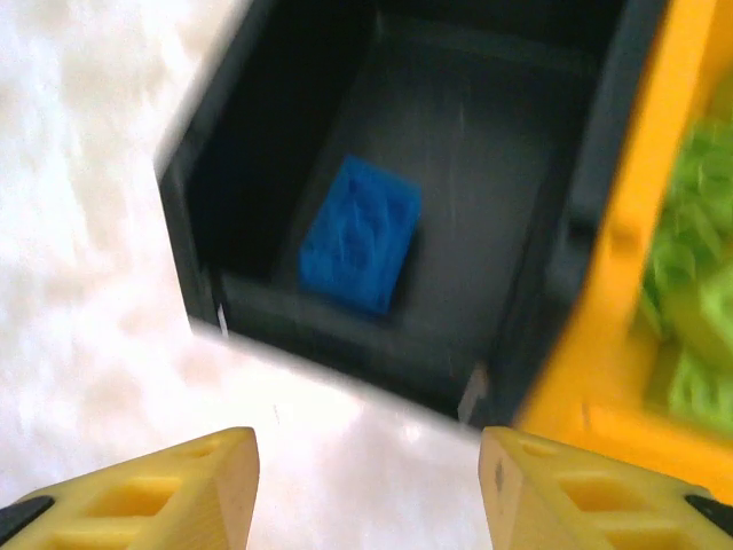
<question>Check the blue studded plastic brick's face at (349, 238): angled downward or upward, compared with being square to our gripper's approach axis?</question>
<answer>Up</answer>
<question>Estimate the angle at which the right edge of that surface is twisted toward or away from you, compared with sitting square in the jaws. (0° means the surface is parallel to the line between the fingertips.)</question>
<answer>8 degrees toward</answer>
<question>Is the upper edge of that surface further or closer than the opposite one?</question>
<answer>Further</answer>
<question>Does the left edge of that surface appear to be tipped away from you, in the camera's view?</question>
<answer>Yes</answer>
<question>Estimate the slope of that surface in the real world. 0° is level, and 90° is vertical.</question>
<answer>2 degrees</answer>
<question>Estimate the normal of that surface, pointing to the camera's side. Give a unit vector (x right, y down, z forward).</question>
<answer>x=-0.13, y=-0.26, z=-0.96</answer>
